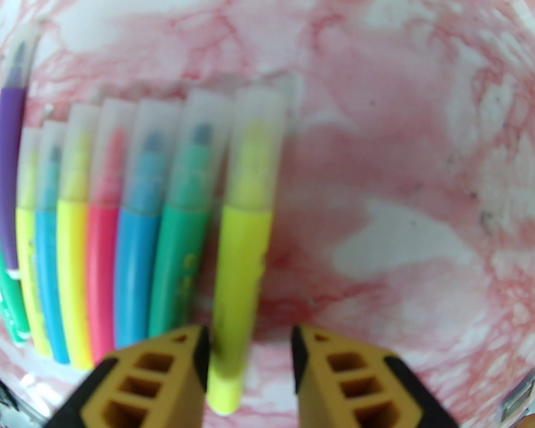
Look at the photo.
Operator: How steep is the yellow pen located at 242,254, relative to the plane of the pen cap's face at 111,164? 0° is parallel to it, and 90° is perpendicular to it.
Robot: 8 degrees
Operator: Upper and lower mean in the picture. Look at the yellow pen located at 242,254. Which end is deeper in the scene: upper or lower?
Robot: lower
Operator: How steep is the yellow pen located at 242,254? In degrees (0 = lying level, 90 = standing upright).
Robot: 6 degrees
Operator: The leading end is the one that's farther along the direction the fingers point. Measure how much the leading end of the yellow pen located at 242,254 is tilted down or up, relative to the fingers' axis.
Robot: 67 degrees up
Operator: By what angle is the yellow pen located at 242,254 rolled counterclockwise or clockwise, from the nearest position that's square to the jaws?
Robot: 9 degrees clockwise
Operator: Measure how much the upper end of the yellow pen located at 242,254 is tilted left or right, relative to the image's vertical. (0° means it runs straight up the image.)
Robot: 8 degrees right
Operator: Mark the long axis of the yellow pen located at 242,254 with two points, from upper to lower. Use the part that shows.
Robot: 265,87 and 219,414
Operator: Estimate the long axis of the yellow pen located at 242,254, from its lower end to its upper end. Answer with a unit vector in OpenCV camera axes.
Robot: [0.14, -0.98, -0.11]
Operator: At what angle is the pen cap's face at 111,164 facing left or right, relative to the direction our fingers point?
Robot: 2 degrees left
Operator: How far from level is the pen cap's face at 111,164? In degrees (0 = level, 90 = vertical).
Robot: 15 degrees
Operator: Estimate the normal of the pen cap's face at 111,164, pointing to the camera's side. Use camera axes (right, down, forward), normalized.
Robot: [0.02, -0.03, -1.00]
